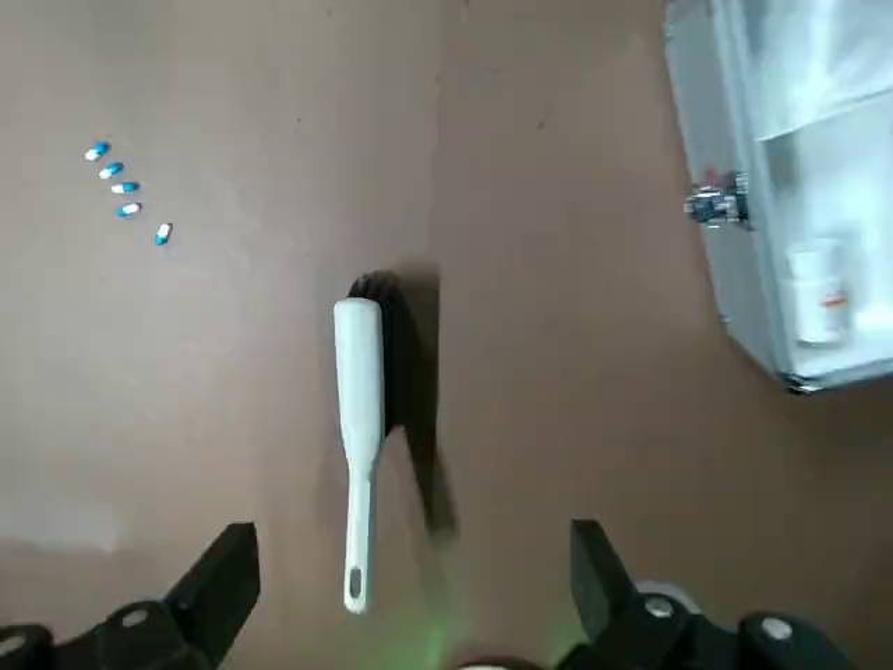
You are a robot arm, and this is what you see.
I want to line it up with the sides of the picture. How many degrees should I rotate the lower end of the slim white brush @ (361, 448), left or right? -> 0 degrees
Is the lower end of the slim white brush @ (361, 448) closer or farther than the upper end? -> farther
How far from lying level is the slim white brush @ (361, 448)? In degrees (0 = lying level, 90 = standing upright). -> 9 degrees
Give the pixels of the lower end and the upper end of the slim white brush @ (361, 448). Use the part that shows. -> (361, 613) and (361, 299)
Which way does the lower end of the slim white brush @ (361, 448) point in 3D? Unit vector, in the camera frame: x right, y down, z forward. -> x=-0.03, y=0.98, z=0.18
